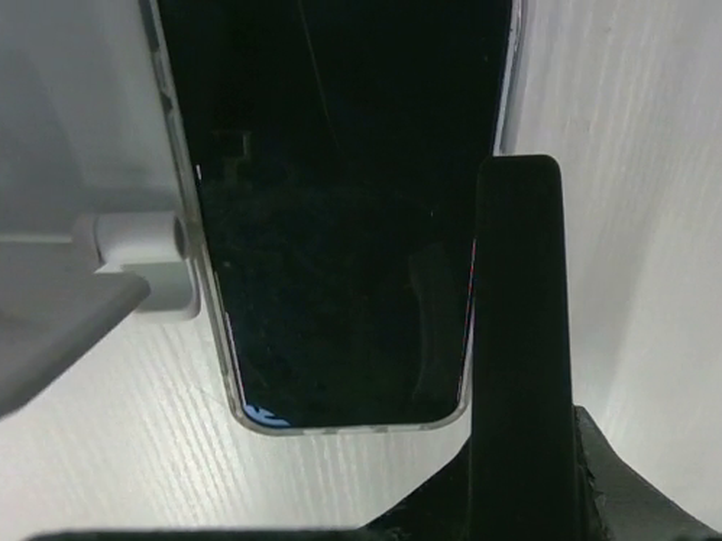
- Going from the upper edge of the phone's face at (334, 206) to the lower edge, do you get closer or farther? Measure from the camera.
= farther
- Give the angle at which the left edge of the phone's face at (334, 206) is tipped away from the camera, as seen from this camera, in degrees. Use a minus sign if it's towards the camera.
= 2
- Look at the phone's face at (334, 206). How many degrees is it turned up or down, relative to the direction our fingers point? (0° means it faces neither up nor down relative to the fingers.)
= 7° up
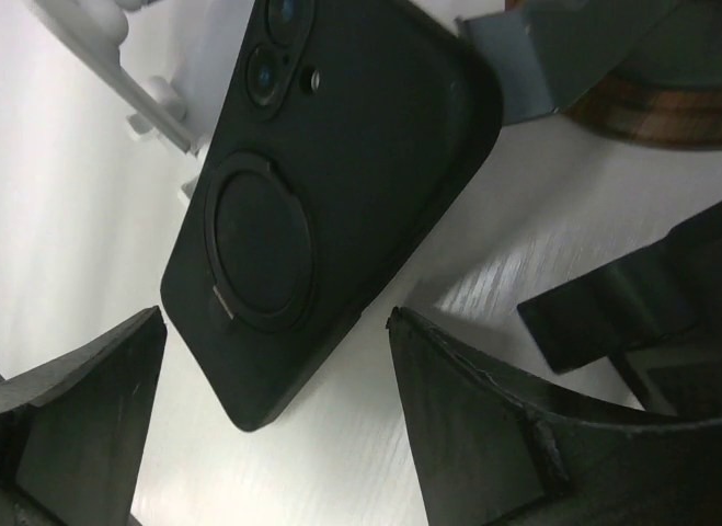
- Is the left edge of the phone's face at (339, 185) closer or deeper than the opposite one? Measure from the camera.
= deeper
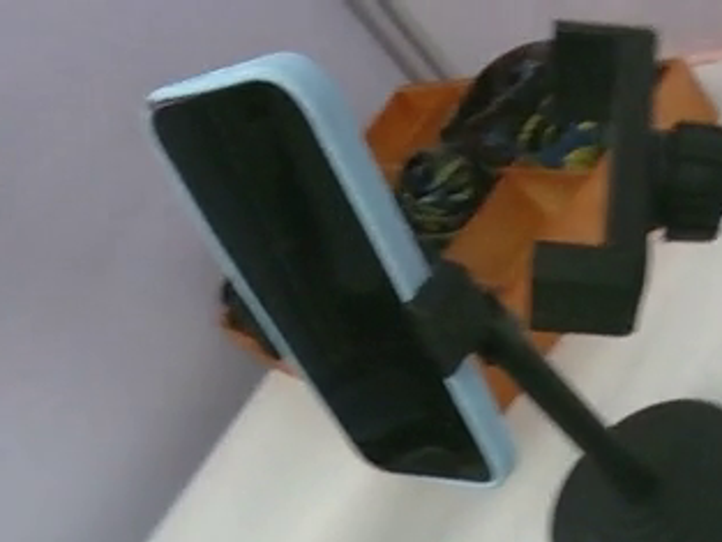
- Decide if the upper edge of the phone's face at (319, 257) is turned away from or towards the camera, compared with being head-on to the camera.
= towards
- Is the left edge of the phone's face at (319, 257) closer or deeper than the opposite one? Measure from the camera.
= deeper
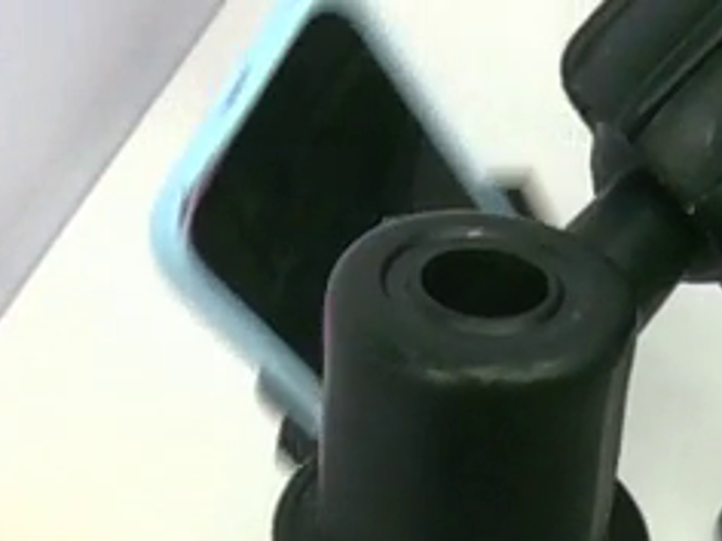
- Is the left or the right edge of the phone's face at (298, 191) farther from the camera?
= right
